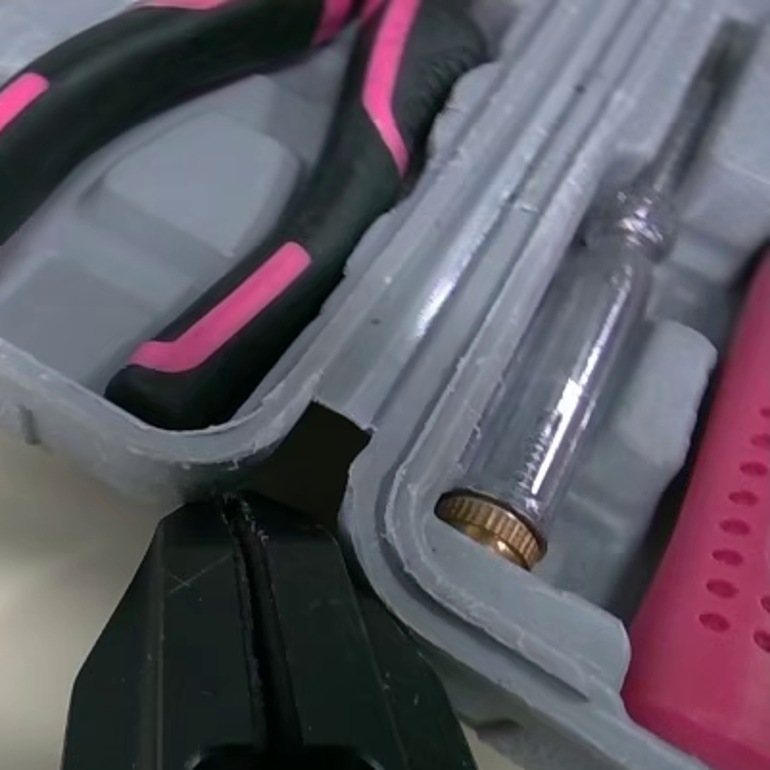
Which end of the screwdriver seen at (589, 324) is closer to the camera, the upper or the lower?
Lower.
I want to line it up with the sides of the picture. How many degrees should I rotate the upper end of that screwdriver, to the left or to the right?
Turn it left by 26 degrees.
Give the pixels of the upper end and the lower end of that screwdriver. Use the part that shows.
(726, 43) and (482, 549)
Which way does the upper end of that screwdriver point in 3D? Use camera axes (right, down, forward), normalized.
(0.40, -0.69, 0.60)
